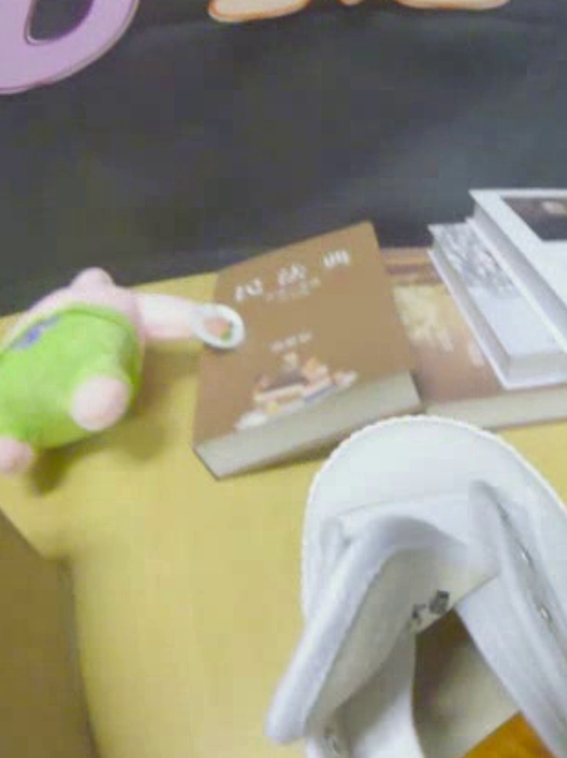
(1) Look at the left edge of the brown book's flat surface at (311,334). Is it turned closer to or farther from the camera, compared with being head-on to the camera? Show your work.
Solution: Normal (right, down, forward): x=-0.36, y=-0.73, z=-0.58
Result: Farther.
